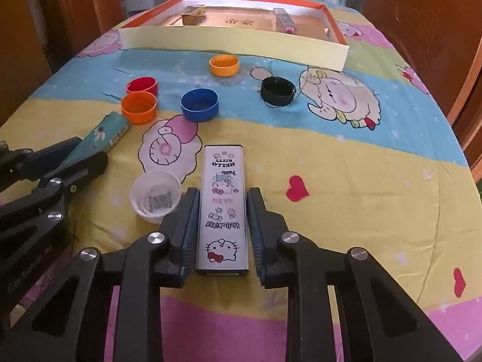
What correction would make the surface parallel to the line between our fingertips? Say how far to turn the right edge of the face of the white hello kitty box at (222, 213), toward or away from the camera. Turn it 2° away from the camera.
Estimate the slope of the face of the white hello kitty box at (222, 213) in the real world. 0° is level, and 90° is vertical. 1°.
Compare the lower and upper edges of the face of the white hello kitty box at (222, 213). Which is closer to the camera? The lower edge.
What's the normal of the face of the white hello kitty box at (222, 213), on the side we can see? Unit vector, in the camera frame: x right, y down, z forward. x=0.03, y=-0.54, z=-0.84
